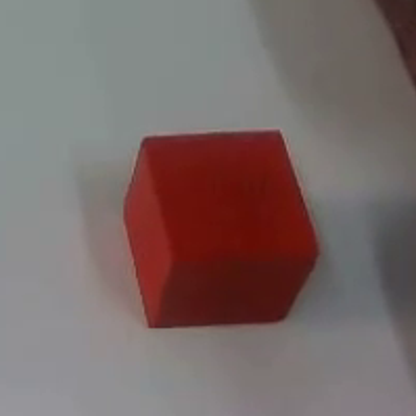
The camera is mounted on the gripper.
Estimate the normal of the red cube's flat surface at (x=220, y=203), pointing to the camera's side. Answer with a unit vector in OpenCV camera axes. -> (0.19, -0.53, -0.83)
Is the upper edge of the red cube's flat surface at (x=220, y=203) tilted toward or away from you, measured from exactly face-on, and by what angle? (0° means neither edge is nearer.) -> 33° away from me
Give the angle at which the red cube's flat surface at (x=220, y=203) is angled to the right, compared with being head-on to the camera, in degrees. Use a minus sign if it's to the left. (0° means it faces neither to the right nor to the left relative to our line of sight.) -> 13
